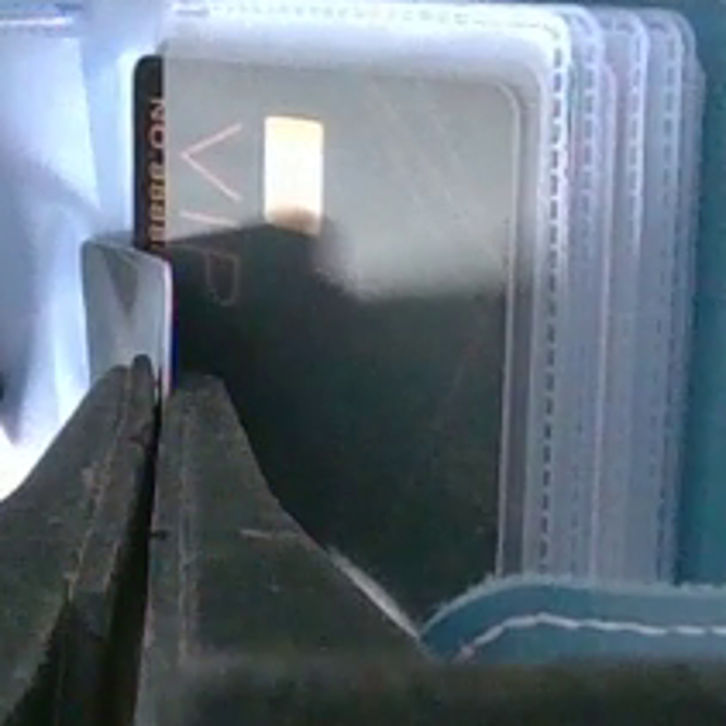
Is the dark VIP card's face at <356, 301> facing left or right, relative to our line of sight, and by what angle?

44° left

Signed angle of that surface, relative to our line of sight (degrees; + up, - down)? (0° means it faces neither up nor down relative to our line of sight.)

-11

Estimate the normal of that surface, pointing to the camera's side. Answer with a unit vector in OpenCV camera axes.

[-0.68, 0.17, -0.71]

